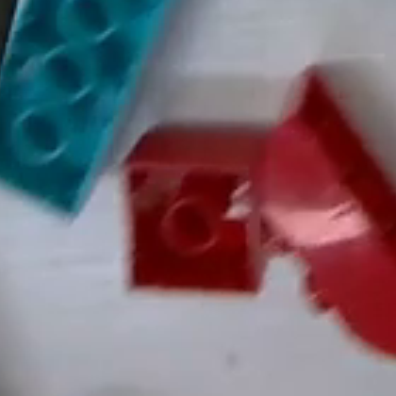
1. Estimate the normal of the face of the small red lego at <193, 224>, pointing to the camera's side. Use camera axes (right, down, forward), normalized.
(-0.22, 0.42, -0.88)
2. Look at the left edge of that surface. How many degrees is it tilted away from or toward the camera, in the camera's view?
14 degrees away from the camera
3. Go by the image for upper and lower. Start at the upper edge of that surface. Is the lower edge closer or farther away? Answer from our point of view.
farther away
